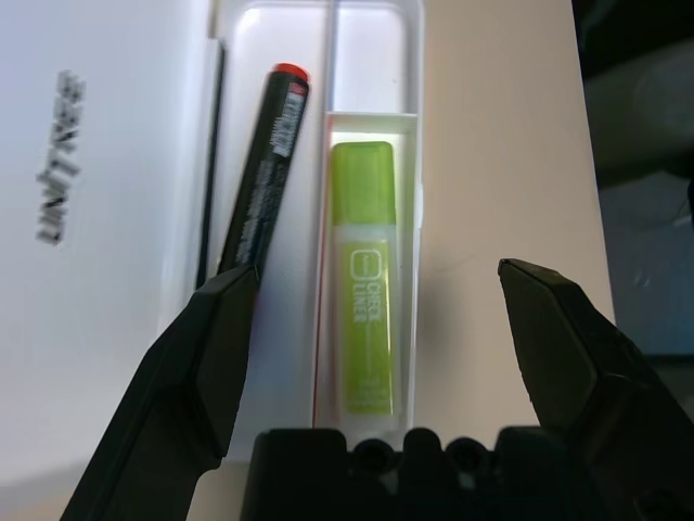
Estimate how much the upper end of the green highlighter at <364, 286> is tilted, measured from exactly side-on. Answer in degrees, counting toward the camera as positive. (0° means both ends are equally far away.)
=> -6
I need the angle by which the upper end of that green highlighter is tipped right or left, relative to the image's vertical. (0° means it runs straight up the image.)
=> left by 1°
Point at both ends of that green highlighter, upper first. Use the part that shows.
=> <360, 142> and <367, 434>
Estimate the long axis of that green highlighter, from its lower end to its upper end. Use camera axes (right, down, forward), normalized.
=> [-0.02, -0.99, 0.15]
